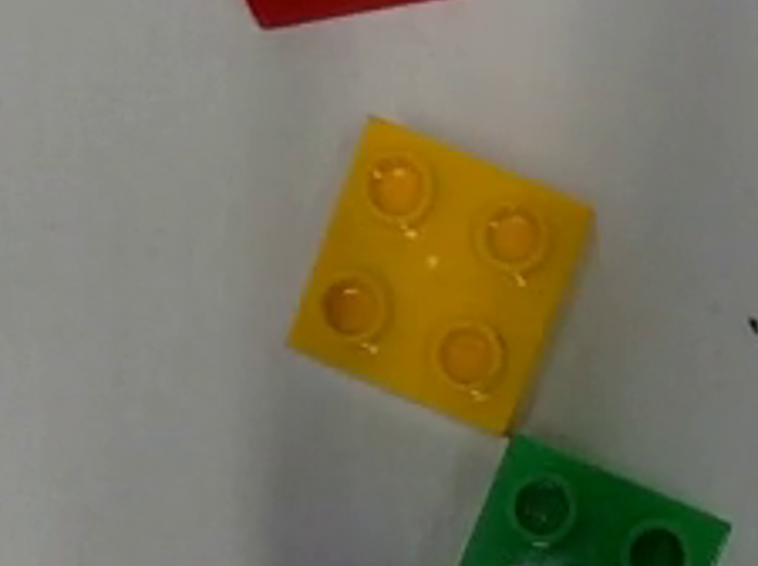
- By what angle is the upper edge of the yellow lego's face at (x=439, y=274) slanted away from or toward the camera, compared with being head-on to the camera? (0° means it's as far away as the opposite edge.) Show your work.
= Normal (right, down, forward): [-0.18, -0.15, -0.97]
Result: 9 degrees away from the camera
